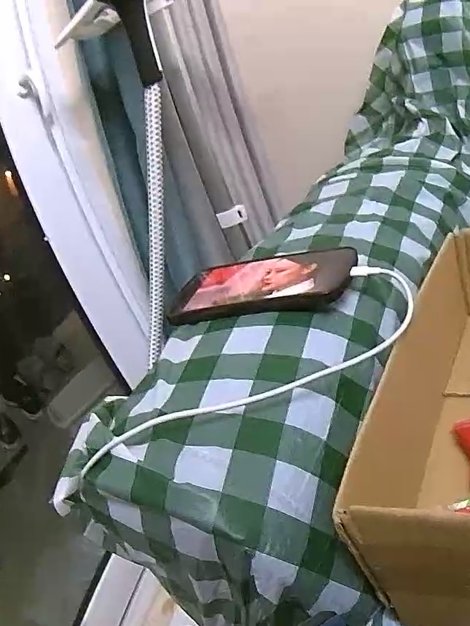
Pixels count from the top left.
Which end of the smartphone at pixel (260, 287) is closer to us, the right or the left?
right
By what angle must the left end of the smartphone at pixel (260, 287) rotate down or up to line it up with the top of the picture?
turn it 9° up
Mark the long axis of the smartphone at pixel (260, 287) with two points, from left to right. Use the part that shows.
(163, 306) and (359, 273)
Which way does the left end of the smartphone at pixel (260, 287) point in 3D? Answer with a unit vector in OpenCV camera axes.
x=-0.88, y=0.11, z=0.46
